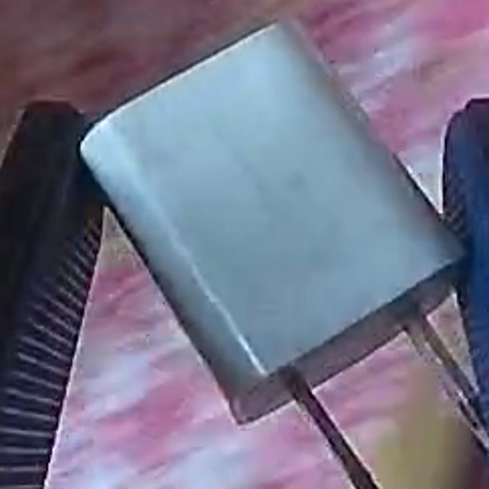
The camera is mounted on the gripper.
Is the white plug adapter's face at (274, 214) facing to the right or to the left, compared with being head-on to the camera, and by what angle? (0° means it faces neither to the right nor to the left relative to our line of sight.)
3 degrees to the left.
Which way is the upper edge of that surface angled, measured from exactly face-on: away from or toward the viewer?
Away from the viewer.
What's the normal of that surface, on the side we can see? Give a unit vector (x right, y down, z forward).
x=-0.08, y=-0.27, z=-0.96
